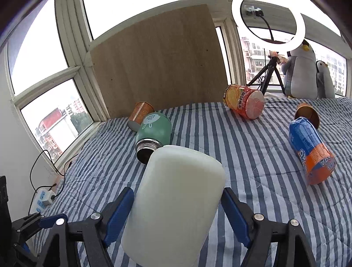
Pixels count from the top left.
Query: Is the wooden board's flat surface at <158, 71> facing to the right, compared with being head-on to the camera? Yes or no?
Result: no
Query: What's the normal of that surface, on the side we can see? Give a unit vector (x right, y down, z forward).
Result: [-0.23, 0.45, -0.86]
